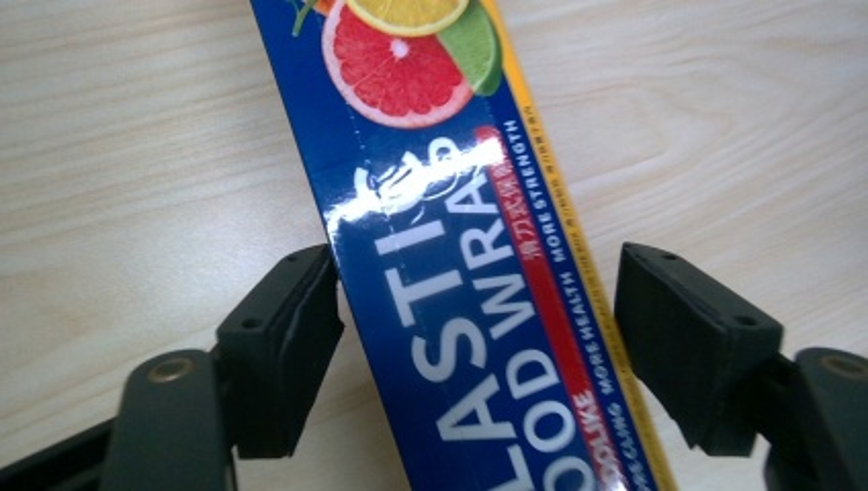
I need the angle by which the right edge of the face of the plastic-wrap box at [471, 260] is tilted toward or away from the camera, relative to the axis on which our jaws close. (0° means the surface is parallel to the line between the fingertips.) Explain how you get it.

Normal (right, down, forward): (0.10, -0.09, -0.99)
Line between the fingertips: (1.00, 0.00, 0.00)
Result: 6° away from the camera

